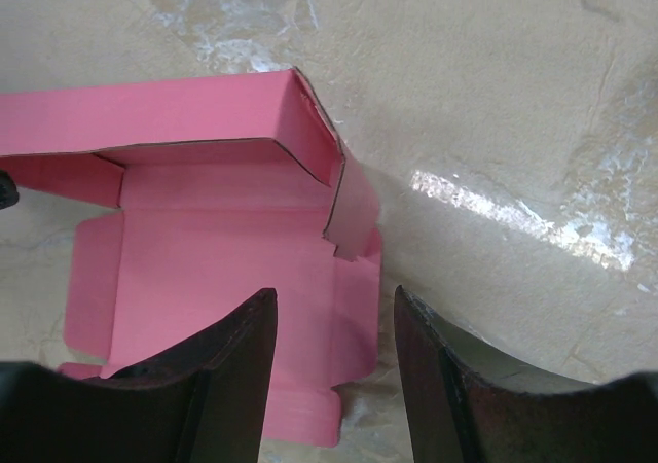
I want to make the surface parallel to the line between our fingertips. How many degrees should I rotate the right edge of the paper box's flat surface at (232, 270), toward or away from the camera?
Turn it 12° away from the camera
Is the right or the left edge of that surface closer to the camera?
The right edge
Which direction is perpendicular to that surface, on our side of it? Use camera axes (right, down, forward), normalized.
(-0.24, -0.03, -0.97)
